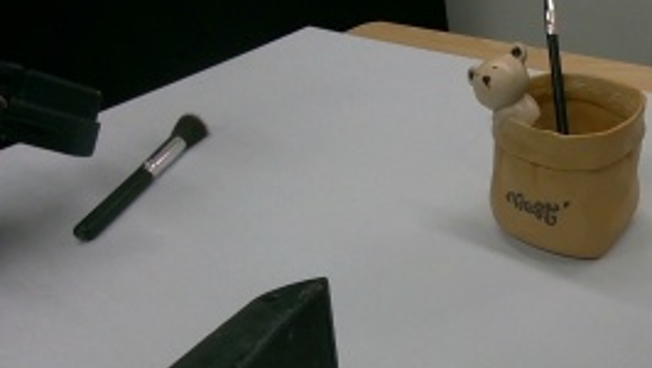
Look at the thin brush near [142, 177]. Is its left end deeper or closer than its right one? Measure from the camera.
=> closer
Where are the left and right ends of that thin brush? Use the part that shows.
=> [78, 238] and [201, 120]
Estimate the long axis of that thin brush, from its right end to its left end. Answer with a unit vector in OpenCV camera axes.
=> x=-0.34, y=0.58, z=-0.74
